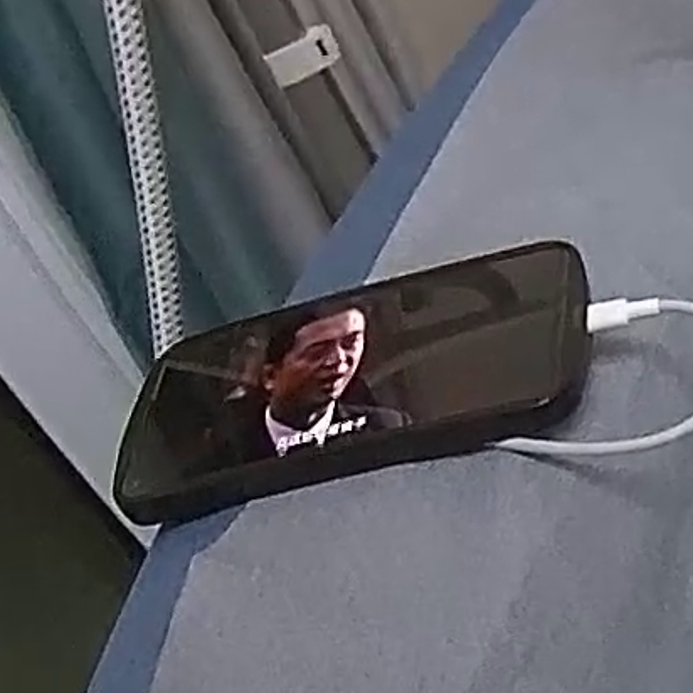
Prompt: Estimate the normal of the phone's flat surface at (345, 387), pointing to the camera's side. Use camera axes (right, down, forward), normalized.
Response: x=-0.40, y=-0.71, z=-0.58

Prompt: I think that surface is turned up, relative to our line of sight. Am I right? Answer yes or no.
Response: Yes

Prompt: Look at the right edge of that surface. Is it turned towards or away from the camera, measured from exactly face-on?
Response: Towards

